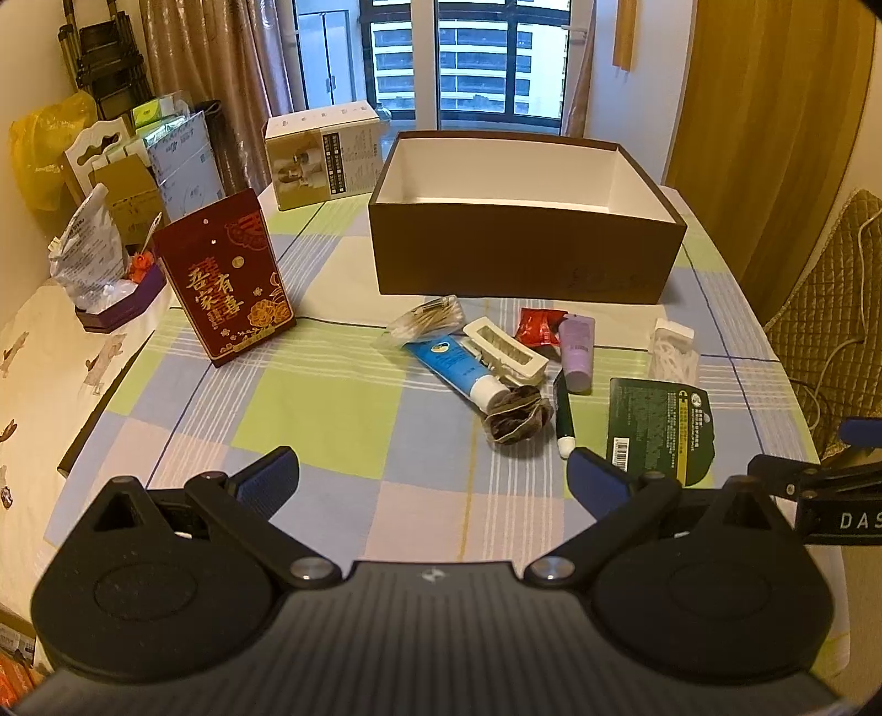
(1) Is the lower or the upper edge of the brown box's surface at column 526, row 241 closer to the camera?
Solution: the upper edge
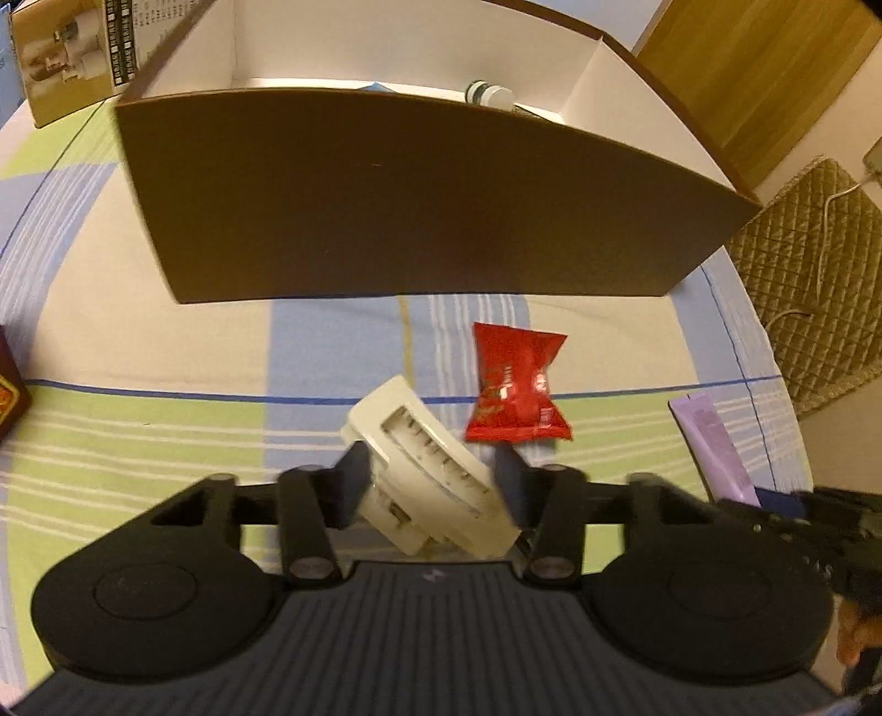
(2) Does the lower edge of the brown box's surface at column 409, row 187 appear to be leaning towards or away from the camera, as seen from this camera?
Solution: away from the camera
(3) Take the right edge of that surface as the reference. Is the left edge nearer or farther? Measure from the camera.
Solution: nearer
